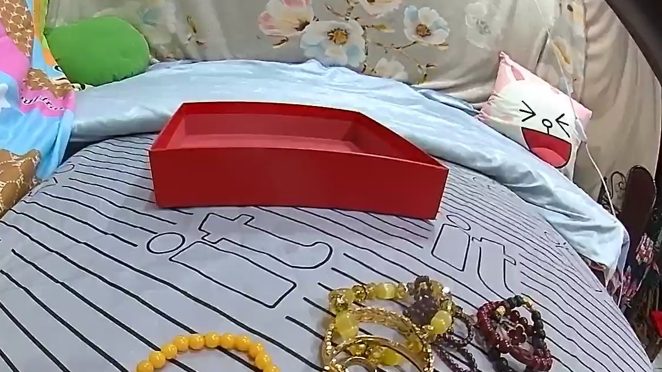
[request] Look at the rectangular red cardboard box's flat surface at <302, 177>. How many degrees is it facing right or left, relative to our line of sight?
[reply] Right by 10 deg
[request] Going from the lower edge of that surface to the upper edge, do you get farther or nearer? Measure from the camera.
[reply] Nearer
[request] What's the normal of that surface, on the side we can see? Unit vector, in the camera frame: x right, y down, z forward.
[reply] x=0.23, y=0.42, z=-0.88
